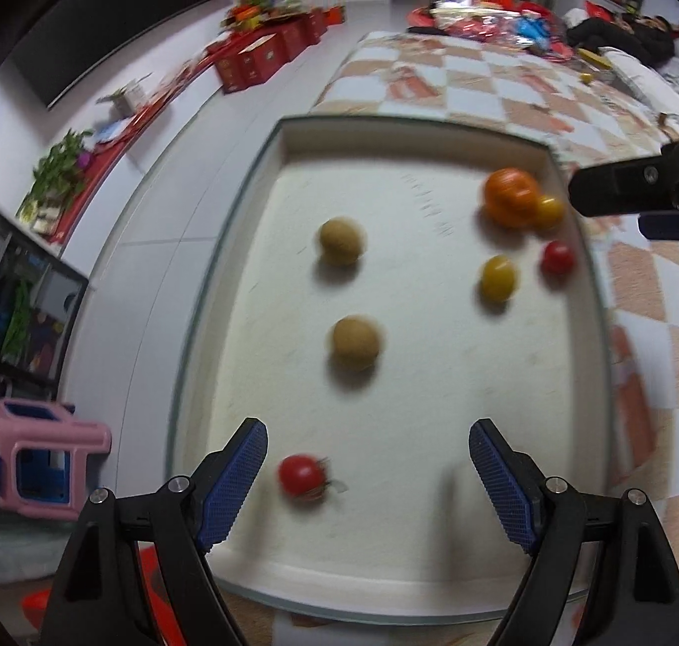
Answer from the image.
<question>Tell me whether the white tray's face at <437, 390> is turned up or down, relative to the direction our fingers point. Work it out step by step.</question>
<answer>Normal (right, down, forward): (-0.13, -0.35, -0.93)
Fingers: (0.08, -0.21, 0.97)
Result: Up</answer>
